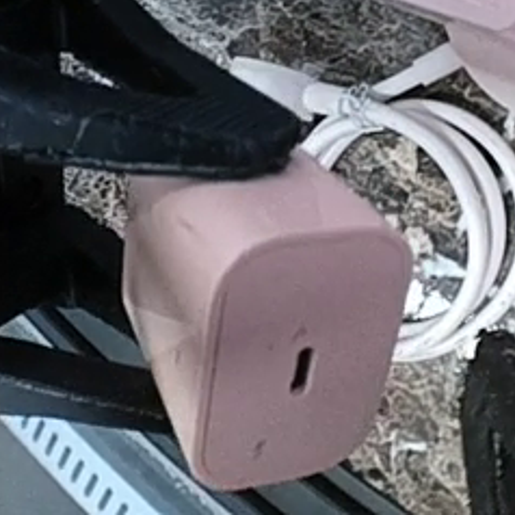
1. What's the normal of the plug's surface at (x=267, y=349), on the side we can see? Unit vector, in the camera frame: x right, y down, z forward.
x=0.37, y=0.47, z=-0.80
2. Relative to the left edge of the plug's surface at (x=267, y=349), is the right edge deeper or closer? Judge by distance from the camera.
Deeper.
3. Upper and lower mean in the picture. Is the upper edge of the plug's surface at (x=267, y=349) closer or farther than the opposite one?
Closer.
